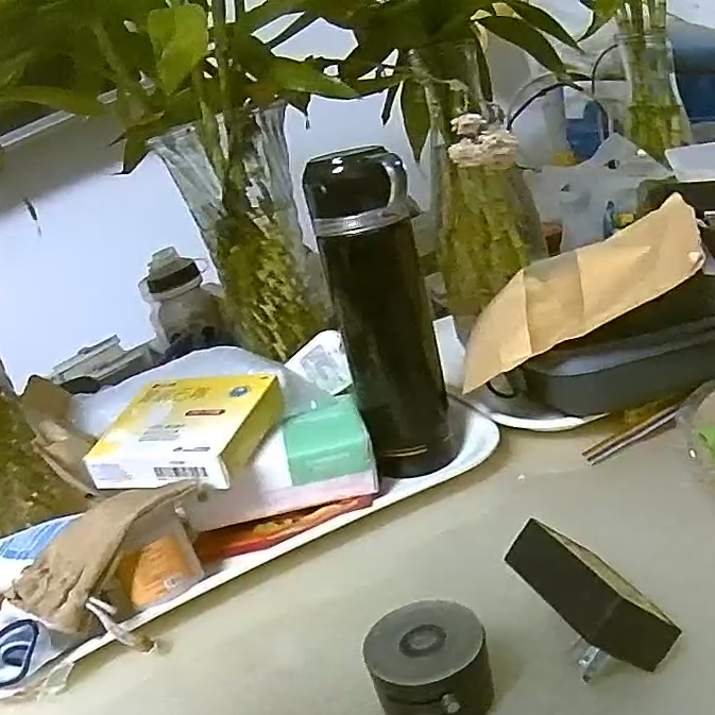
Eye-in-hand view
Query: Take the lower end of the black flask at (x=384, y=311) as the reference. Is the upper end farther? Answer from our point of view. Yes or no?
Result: No
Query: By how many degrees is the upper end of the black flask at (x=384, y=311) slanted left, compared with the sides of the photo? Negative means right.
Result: 12
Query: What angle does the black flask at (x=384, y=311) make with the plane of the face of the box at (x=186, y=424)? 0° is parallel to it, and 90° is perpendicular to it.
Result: 81°
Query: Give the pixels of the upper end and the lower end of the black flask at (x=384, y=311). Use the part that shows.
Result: (x=350, y=150) and (x=416, y=475)
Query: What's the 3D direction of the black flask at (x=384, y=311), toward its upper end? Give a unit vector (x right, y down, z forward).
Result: x=-0.20, y=-0.93, z=-0.32
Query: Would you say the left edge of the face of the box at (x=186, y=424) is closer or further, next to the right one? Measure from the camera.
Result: Further
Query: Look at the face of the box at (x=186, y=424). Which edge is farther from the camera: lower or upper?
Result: The upper edge
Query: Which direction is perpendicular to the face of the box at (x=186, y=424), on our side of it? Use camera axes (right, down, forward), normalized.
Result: x=-0.17, y=-0.87, z=-0.47
